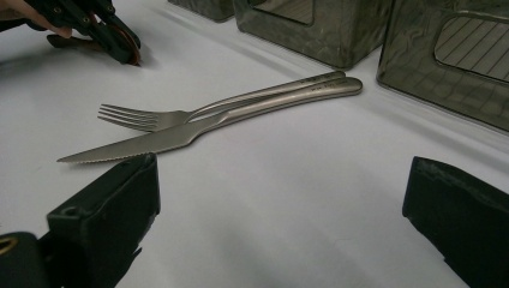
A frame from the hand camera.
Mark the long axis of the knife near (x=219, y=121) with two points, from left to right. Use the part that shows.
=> (x=61, y=170) and (x=360, y=78)
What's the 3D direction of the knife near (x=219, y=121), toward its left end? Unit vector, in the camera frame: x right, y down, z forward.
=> (-0.95, 0.30, -0.08)
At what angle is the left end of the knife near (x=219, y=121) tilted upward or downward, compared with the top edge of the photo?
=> downward by 17°
